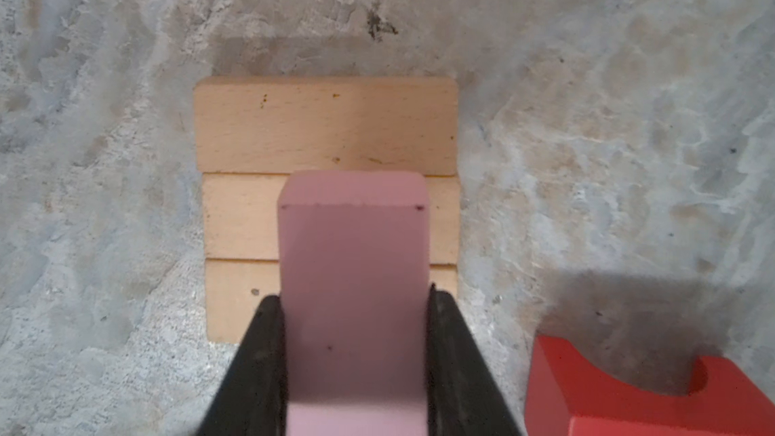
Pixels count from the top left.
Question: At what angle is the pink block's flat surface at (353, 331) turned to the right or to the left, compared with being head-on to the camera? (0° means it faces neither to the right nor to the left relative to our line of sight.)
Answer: 0°

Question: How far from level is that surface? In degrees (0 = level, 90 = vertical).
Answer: 4°

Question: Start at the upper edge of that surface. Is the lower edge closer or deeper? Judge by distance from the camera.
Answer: Deeper

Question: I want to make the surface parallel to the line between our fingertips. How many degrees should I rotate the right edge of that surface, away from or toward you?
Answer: 0°

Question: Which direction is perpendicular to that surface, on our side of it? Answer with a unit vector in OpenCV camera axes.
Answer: x=0.06, y=0.43, z=-0.90

